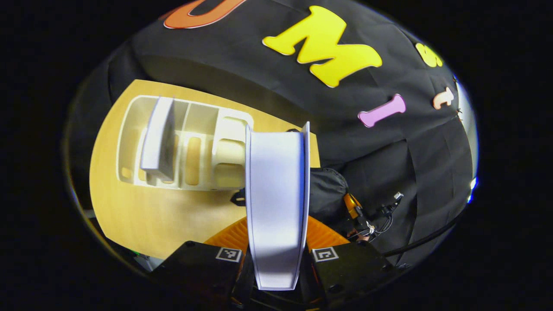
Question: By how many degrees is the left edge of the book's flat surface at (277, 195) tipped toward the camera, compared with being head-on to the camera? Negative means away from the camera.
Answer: 3

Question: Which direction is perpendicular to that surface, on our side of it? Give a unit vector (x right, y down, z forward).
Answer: (0.04, -0.11, -0.99)

